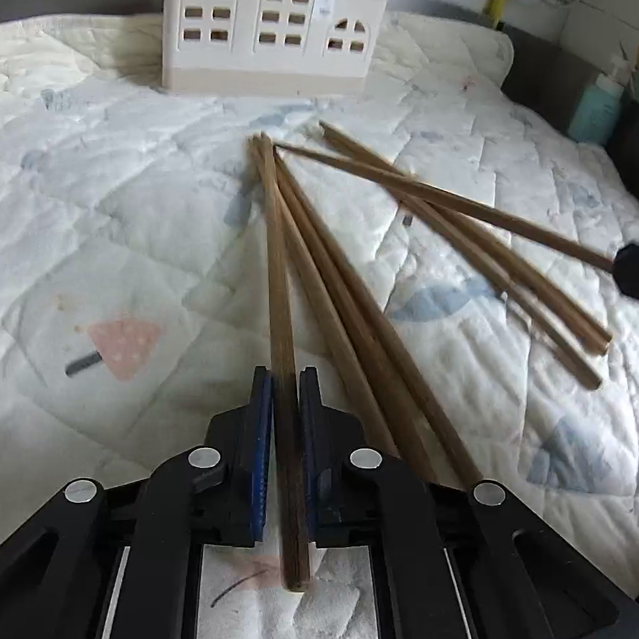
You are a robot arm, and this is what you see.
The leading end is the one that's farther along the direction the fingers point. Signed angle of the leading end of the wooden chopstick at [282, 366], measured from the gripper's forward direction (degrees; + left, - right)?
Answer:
4
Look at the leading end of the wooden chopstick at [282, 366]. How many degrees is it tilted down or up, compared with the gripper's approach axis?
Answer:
up by 31 deg
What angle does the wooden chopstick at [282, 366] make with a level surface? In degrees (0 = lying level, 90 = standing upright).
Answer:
1 deg
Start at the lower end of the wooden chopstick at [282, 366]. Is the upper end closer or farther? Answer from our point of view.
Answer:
farther
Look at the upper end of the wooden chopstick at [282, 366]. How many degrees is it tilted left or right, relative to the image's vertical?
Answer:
left by 4 deg
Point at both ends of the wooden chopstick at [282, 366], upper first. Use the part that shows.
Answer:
[268, 137] and [299, 591]
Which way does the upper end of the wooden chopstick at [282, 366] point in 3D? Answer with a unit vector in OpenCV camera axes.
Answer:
(-0.12, -0.79, 0.61)
